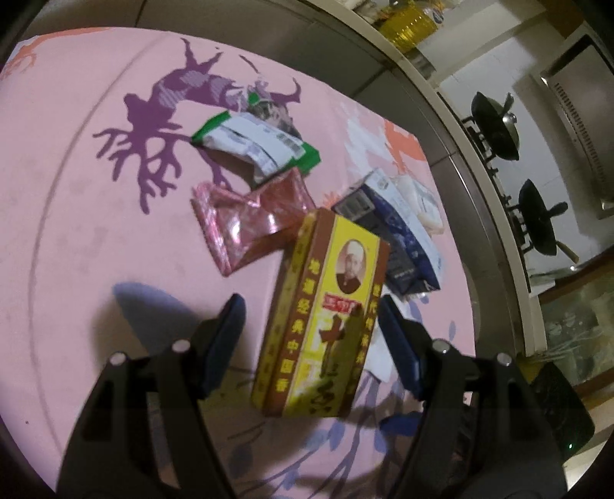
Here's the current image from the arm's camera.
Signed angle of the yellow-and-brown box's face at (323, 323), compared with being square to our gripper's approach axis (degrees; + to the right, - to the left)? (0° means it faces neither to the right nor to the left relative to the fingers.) 27
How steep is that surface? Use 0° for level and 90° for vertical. 17 degrees
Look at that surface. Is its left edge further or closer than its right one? closer
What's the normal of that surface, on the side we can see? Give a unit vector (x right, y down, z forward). x=0.42, y=-0.15, z=-0.90
